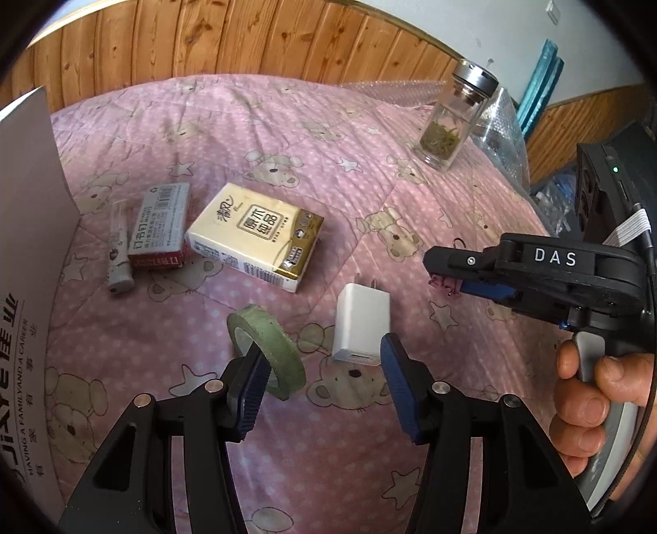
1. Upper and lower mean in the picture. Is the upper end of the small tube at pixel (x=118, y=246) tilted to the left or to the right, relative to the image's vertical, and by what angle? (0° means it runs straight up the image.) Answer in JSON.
{"direction": "left", "degrees": 2}
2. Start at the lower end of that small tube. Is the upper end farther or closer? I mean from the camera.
farther
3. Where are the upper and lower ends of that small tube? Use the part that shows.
(x=118, y=200) and (x=121, y=292)
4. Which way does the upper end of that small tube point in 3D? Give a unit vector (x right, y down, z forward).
(-0.52, -0.76, 0.39)
